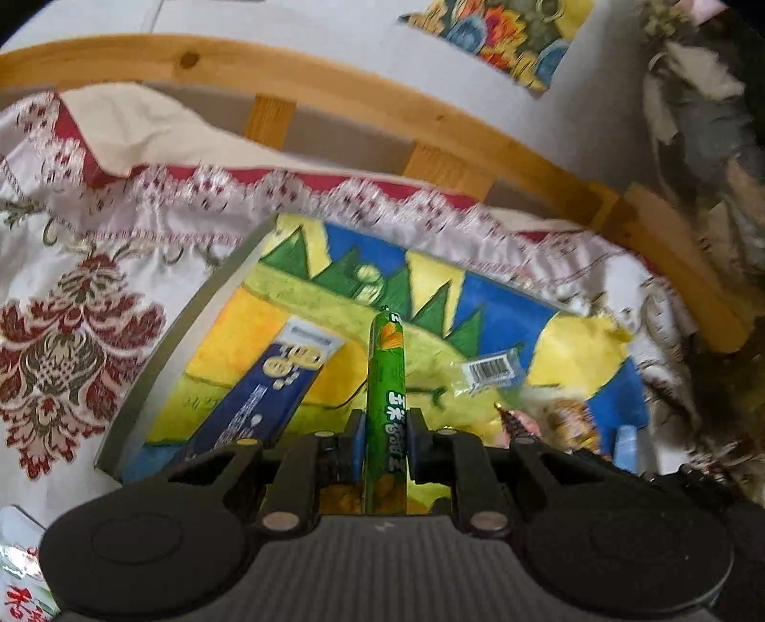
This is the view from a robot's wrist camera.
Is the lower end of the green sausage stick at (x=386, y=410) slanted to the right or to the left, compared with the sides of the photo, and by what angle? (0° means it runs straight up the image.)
1° left
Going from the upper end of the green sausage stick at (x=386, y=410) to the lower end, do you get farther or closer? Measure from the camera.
Closer
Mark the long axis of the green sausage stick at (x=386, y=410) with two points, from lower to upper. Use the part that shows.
(x=385, y=513) and (x=388, y=306)
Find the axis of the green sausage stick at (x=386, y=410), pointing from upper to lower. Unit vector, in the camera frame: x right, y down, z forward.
[-0.02, 0.71, -0.70]
